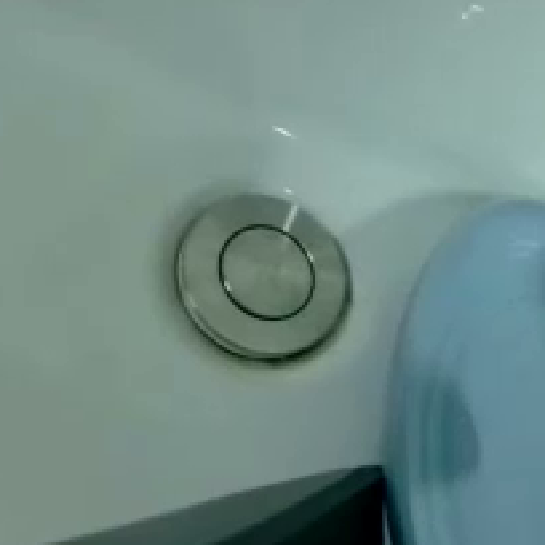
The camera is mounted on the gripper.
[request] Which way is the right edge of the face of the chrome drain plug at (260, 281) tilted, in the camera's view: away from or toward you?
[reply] Away
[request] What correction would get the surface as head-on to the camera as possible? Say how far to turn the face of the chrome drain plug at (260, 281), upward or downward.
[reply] Turn it down by 17 degrees
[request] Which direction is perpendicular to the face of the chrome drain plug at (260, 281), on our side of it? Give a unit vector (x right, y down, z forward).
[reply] x=0.27, y=-0.30, z=-0.91
